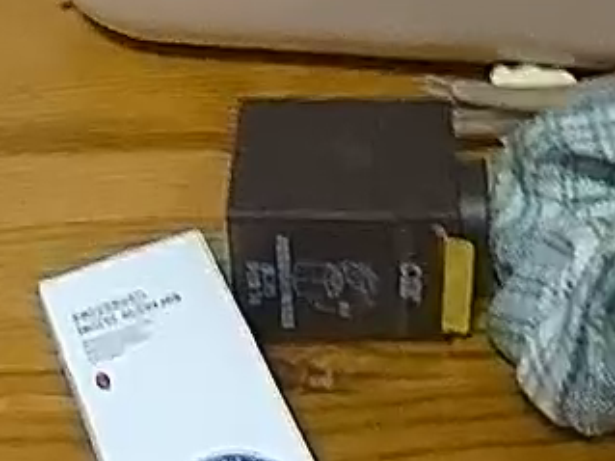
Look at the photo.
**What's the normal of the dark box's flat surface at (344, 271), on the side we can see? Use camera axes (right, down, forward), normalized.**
[-0.06, 0.65, -0.76]

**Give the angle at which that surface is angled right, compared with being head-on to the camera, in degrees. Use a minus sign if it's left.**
-3

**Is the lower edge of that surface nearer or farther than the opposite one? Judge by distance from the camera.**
Farther.

